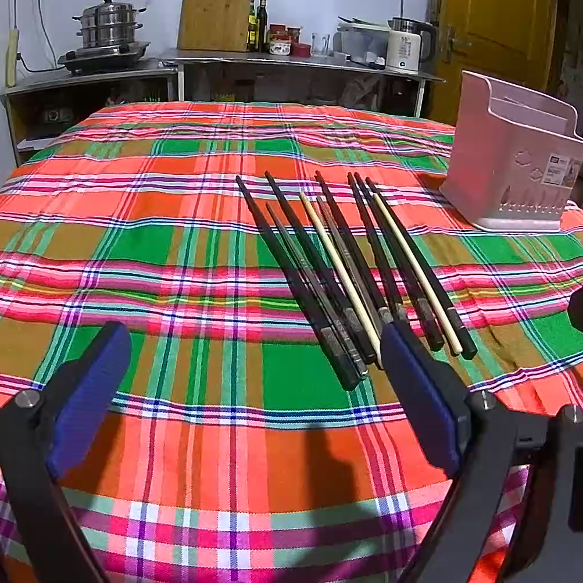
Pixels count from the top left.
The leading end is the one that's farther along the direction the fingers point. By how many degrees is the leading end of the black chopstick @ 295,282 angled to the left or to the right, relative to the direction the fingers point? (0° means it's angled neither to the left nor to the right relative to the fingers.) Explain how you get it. Ends: upper 235,176; lower 354,388
Axis, lower to upper (right, down, forward): x=-0.36, y=-0.67, z=0.65
Fingers: x=-0.11, y=-0.43, z=0.90
Result: left by 17 degrees
